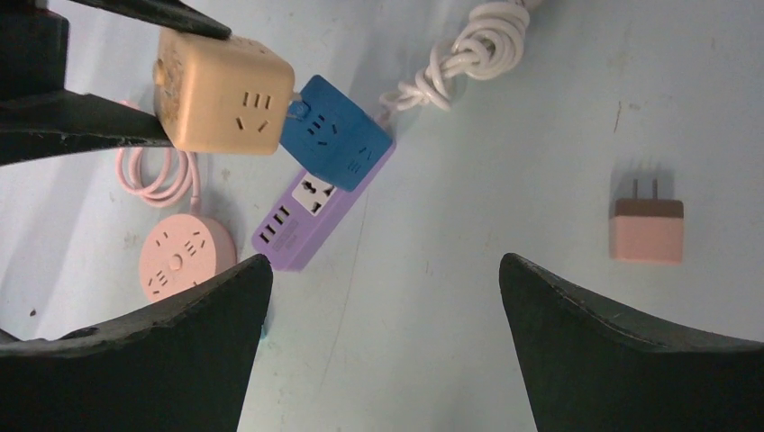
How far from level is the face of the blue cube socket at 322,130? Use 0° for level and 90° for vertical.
3 degrees.
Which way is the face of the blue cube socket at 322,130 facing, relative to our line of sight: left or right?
Left.
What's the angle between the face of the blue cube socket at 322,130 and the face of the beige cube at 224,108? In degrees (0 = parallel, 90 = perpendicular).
74 degrees.
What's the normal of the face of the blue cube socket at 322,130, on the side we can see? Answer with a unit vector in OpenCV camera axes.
x=-0.36, y=-0.12, z=-0.92
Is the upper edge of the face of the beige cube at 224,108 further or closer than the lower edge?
Closer.
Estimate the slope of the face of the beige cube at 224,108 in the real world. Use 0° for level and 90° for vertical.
72 degrees.
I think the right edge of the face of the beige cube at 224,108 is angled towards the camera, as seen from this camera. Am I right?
No.
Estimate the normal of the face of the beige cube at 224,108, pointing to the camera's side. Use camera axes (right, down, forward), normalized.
x=0.57, y=0.55, z=-0.61
